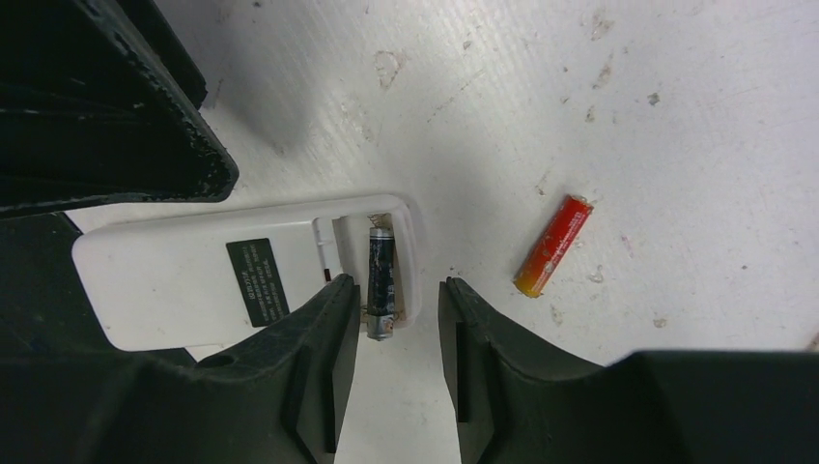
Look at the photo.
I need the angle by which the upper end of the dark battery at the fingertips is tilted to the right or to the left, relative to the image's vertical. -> 0°
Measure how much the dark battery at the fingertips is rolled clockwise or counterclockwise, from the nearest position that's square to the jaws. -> CW by 1°
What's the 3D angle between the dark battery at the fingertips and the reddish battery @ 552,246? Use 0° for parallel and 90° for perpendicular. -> 28°
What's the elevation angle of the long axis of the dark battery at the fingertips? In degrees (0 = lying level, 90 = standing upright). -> 14°
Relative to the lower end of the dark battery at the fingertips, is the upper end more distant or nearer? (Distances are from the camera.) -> nearer
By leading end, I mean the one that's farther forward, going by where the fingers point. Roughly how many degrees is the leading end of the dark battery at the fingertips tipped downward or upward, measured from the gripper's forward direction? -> up by 47°
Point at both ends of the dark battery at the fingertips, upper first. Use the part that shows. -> 381,227 and 381,339
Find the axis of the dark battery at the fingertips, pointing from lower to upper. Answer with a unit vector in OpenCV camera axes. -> [0.01, -0.99, -0.12]
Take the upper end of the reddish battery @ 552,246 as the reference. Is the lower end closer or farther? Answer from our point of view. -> farther
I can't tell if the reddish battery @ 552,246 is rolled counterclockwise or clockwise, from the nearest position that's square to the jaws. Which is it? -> CW
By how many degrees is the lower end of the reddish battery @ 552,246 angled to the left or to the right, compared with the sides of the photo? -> left by 33°
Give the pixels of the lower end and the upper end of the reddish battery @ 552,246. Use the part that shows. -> 522,293 and 583,198
